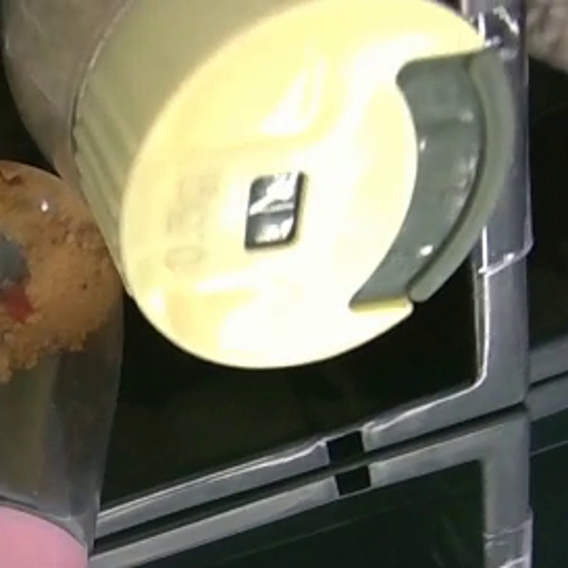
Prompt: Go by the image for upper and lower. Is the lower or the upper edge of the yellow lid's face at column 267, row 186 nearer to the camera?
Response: The upper edge.

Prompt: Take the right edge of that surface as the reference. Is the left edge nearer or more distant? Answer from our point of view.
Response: Nearer.

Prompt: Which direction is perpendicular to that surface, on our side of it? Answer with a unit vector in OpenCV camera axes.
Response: (0.33, 0.42, -0.84)

